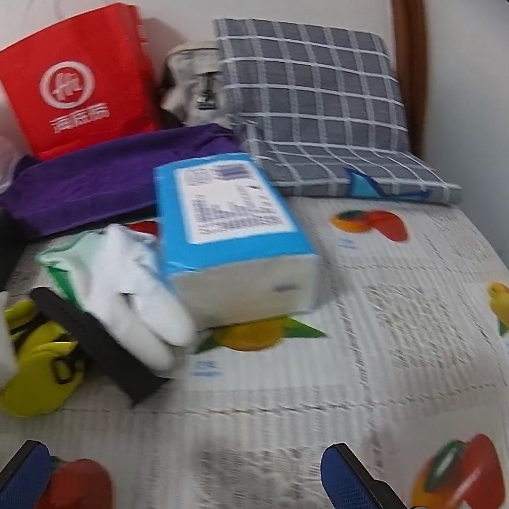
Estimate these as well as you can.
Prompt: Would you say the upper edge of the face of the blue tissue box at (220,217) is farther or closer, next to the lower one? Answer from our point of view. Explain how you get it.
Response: Normal (right, down, forward): x=-0.02, y=-0.76, z=-0.65
Result: Farther.

